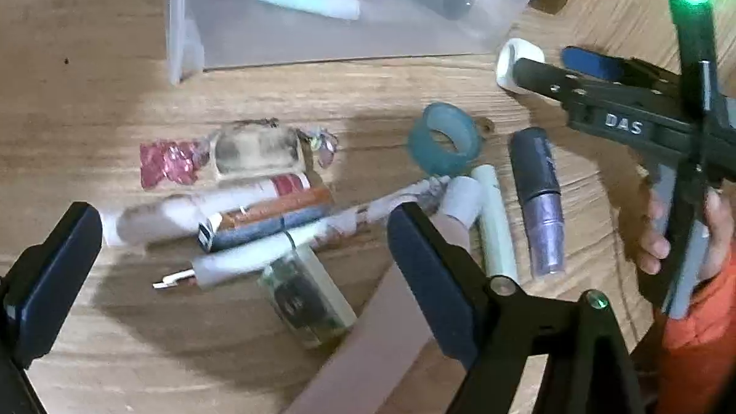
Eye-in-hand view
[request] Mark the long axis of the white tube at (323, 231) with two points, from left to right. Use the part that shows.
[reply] (193, 272) and (448, 177)
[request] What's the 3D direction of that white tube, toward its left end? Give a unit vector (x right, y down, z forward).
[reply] x=-0.79, y=0.30, z=-0.54
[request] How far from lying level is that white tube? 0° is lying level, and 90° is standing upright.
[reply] 0°.
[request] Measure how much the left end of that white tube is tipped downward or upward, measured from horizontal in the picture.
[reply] Down by 20°.
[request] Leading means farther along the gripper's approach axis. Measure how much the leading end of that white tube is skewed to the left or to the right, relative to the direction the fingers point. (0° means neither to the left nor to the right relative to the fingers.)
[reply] Right by 70°.
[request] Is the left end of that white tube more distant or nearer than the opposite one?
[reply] Nearer.
